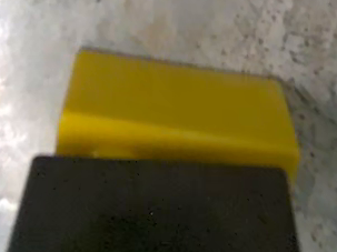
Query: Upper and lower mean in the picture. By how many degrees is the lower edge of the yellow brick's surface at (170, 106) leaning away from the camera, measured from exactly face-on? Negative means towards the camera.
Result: -56
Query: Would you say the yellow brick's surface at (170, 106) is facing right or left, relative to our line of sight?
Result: right
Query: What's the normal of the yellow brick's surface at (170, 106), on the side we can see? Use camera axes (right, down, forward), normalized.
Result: x=0.14, y=-0.81, z=-0.57
